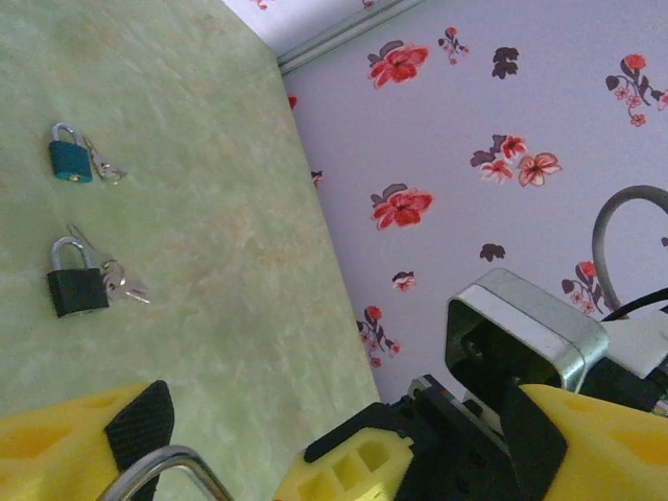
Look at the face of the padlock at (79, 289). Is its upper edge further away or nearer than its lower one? further away
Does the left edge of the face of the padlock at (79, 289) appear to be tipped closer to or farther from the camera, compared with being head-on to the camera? closer
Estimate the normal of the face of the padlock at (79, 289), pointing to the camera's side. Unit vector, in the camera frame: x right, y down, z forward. x=0.88, y=-0.34, z=-0.32
